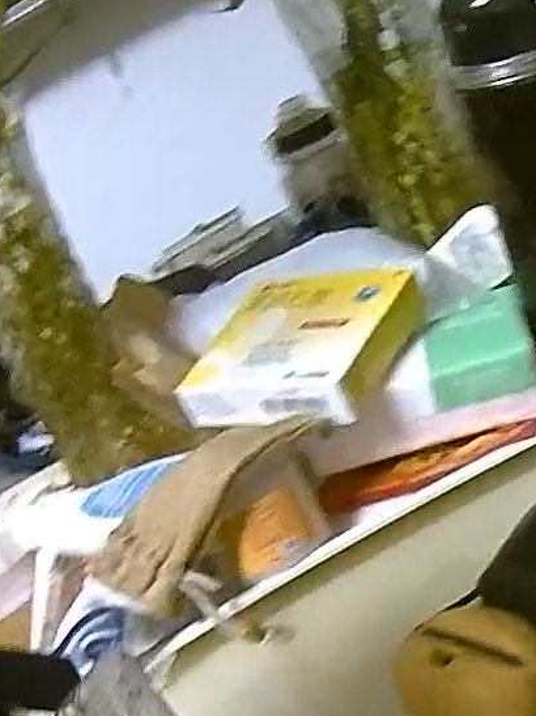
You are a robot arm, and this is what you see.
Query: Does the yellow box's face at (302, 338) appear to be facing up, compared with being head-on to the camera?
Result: Yes
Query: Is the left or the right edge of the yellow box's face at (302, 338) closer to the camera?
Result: The right edge
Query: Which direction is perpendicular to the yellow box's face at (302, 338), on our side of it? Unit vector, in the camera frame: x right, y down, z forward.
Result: (-0.40, -0.76, -0.51)
